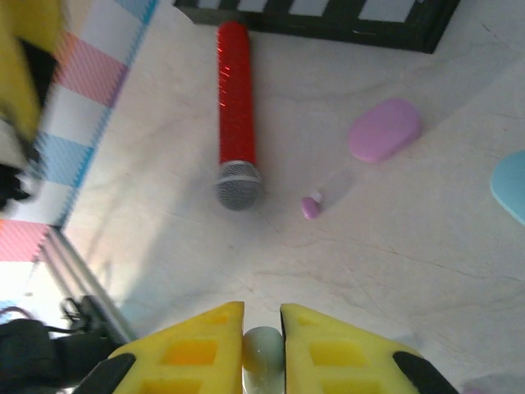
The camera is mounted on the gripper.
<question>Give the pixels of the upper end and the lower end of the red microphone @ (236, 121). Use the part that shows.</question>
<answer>(231, 21) and (241, 210)</answer>
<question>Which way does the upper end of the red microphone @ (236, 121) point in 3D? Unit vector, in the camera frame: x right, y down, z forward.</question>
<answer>[-0.07, -0.94, 0.35]</answer>
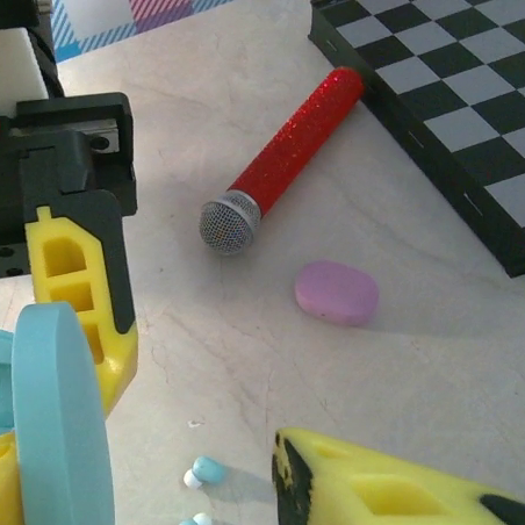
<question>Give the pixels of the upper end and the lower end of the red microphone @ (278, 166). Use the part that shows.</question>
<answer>(356, 72) and (210, 246)</answer>
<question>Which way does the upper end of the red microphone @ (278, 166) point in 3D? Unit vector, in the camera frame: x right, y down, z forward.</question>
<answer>[0.51, -0.69, 0.52]</answer>
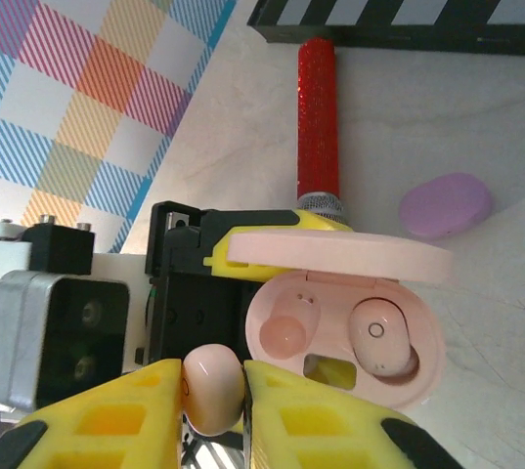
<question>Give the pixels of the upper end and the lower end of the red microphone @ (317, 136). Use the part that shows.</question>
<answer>(315, 38) and (318, 225)</answer>
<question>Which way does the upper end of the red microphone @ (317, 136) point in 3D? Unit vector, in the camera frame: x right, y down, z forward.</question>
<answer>[0.04, -0.94, 0.34]</answer>
